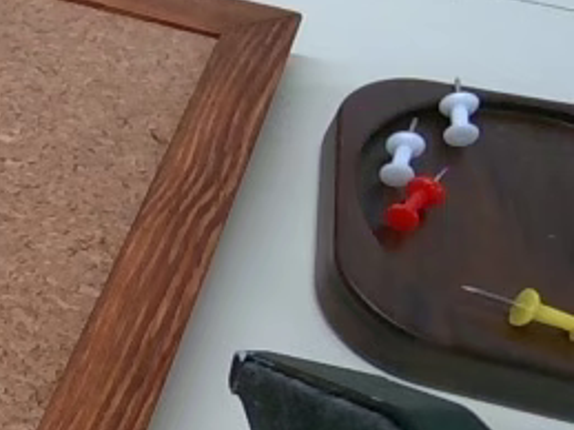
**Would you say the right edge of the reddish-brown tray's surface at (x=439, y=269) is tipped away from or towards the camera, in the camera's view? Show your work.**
Normal (right, down, forward): [0.28, -0.71, -0.65]
Result: Away from the camera

